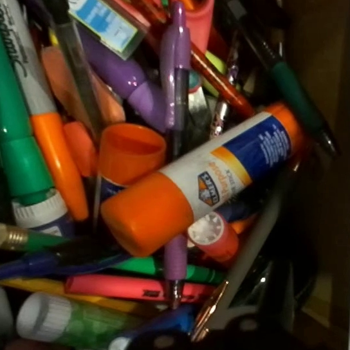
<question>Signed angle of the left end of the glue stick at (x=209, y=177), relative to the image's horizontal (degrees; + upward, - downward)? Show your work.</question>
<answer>Ends: left (x=116, y=238); right (x=296, y=120)
Result: -33</answer>
